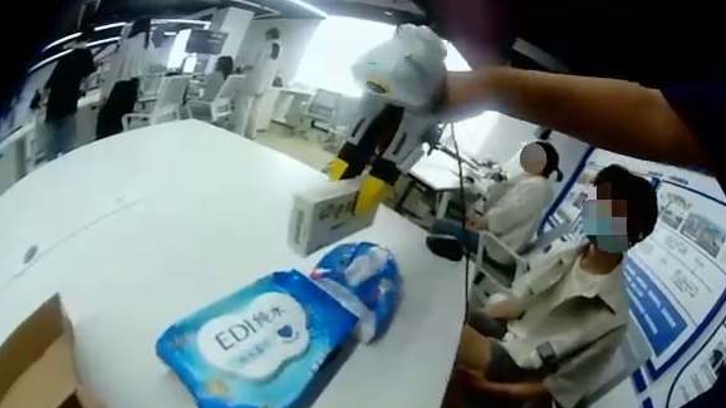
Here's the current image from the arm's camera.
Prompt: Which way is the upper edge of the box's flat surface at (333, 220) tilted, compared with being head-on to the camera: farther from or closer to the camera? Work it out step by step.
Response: Normal (right, down, forward): x=0.76, y=0.38, z=-0.52
Result: closer to the camera

